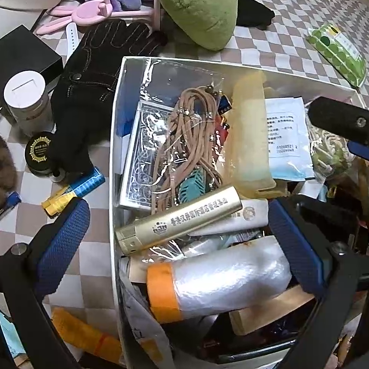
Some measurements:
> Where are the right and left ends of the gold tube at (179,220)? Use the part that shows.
(238,194) and (118,243)
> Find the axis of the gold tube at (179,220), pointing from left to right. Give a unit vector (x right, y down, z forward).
[0.92, -0.39, 0.04]
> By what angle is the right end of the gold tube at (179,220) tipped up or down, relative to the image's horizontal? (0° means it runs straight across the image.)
up by 22°
